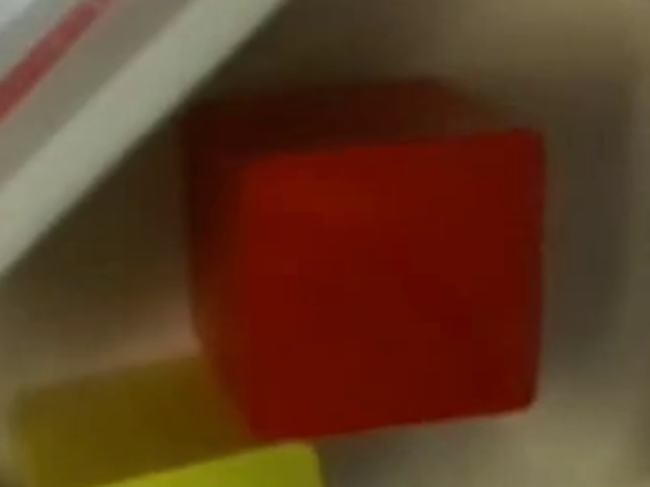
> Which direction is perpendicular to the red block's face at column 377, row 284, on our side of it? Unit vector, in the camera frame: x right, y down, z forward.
(0.18, 0.32, -0.93)
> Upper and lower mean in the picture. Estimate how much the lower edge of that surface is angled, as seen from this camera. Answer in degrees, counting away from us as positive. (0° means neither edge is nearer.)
21
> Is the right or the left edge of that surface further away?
right
